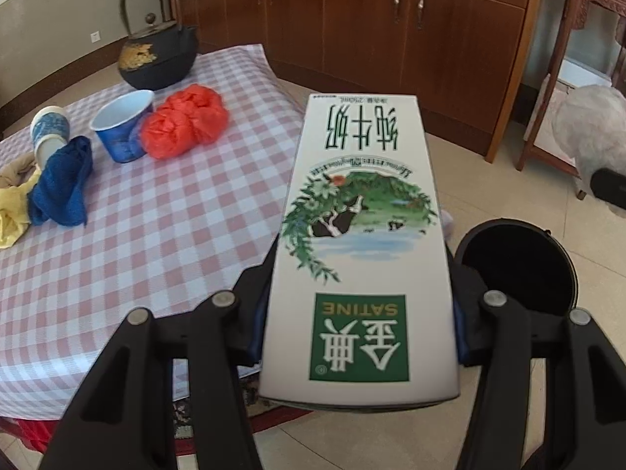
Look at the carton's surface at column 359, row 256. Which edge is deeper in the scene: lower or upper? the upper edge
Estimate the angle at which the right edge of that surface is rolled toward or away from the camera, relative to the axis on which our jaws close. toward the camera by 1°
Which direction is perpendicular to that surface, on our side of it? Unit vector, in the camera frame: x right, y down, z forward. (-0.12, -0.50, -0.86)
